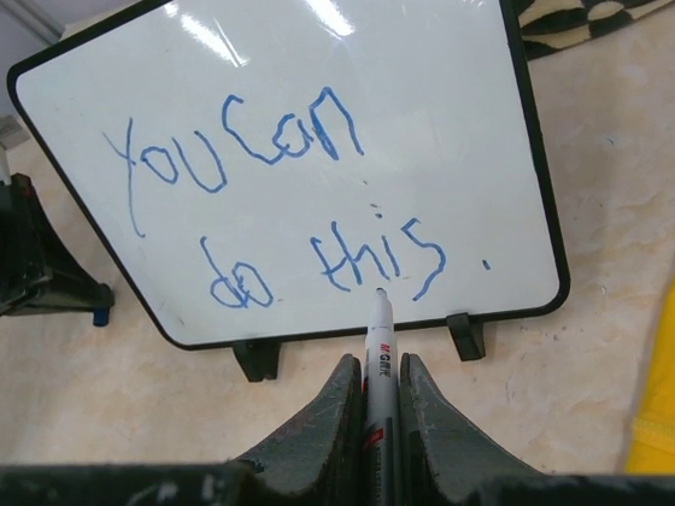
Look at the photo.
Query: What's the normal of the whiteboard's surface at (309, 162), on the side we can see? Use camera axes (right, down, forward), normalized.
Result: [-0.38, 0.48, -0.79]
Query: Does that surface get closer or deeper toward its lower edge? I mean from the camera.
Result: deeper
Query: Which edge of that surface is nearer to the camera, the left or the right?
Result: right
